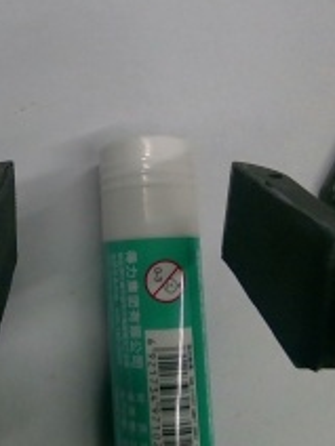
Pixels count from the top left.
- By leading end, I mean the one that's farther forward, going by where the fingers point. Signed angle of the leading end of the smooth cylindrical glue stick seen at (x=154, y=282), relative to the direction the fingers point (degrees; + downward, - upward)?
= -64
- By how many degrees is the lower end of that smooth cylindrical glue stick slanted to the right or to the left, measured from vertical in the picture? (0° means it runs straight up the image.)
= 2° to the right
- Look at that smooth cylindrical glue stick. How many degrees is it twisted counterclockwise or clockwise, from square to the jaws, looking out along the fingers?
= 2° counterclockwise
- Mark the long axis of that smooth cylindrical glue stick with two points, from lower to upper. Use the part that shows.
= (x=160, y=445) and (x=147, y=137)
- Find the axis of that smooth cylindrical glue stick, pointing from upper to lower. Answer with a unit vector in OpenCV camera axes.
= (0.04, 1.00, -0.07)
